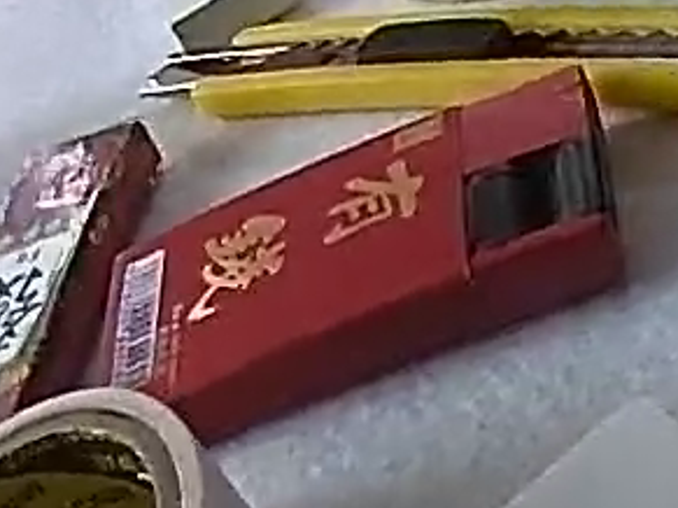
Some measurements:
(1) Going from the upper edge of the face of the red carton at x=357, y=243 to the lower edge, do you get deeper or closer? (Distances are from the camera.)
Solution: closer
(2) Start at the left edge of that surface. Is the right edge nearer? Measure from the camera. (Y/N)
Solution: Y
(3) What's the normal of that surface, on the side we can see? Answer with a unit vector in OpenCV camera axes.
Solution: x=-0.42, y=-0.65, z=-0.63
